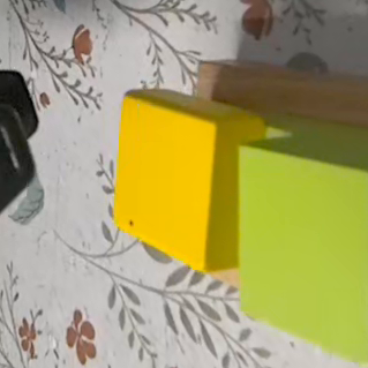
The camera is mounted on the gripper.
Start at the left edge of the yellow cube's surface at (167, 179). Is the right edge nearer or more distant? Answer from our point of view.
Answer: Nearer.
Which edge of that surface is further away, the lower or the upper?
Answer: Lower.
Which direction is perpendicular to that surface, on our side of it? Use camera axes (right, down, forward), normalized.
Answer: x=-0.73, y=0.11, z=-0.68
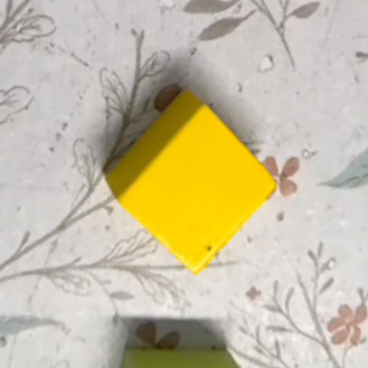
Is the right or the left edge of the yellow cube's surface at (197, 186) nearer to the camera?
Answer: Left.
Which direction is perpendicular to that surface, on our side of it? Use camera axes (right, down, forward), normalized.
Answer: x=0.29, y=0.34, z=-0.89
